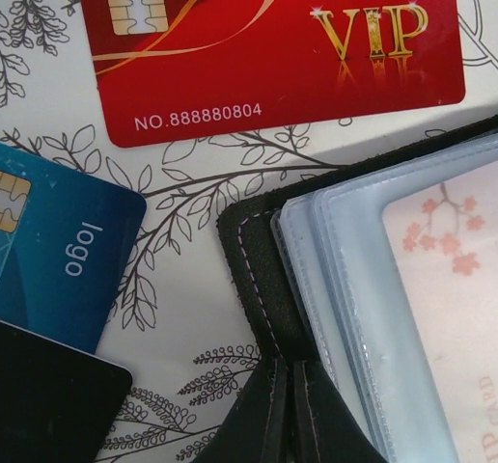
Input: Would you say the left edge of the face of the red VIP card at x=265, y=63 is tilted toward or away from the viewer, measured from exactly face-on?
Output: toward the viewer
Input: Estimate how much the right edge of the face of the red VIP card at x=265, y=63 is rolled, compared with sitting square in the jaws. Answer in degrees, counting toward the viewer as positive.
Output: -15
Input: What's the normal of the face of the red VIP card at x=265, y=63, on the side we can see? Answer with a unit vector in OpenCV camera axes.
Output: x=0.16, y=0.08, z=-0.98
